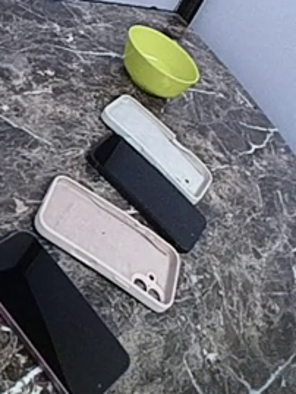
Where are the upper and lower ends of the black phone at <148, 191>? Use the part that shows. <99, 141> and <196, 242>
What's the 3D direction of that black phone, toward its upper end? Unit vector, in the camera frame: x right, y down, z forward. [-0.72, -0.70, 0.04]
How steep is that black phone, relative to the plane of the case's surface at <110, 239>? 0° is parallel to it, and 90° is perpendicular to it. 1°
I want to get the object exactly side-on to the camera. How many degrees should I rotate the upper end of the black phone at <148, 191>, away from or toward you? Turn it toward me by 2°
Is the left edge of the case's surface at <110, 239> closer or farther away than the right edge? Closer
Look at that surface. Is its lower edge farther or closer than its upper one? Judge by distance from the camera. Closer
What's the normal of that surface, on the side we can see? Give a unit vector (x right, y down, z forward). [0.57, -0.59, -0.57]
